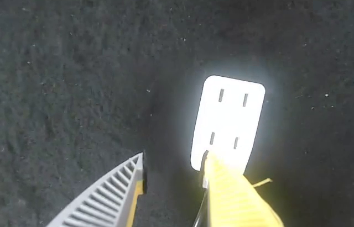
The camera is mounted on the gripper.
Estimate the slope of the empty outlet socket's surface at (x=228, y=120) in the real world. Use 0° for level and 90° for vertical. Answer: 3°
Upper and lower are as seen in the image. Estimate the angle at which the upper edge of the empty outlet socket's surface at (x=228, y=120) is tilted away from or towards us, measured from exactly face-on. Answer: 1° away from us
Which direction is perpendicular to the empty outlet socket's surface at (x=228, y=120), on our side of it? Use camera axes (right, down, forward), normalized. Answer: [-0.03, -0.05, -1.00]
